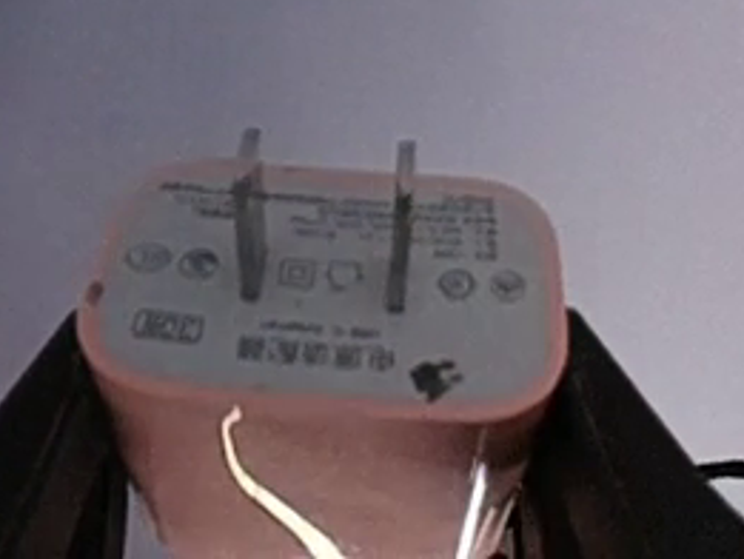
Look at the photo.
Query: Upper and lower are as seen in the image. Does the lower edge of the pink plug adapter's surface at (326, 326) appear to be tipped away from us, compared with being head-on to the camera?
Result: no
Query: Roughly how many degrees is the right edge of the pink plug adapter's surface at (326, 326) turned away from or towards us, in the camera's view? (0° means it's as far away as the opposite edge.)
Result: 4 degrees away
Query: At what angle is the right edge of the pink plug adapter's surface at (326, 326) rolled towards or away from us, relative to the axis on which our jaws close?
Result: 4 degrees away
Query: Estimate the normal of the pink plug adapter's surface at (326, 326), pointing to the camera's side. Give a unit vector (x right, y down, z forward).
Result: (0.11, -0.41, -0.90)
